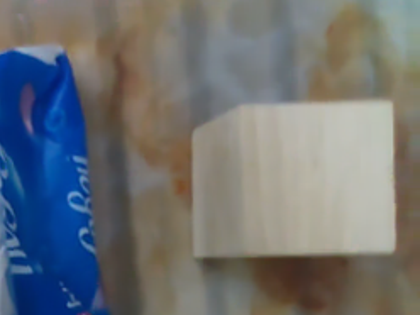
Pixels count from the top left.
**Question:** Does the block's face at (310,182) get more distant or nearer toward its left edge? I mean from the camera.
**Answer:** nearer

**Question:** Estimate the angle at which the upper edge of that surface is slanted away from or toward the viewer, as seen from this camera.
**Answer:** 8 deg away from the viewer

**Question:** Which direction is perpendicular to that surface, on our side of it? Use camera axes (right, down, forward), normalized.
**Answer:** [0.32, -0.16, -0.93]

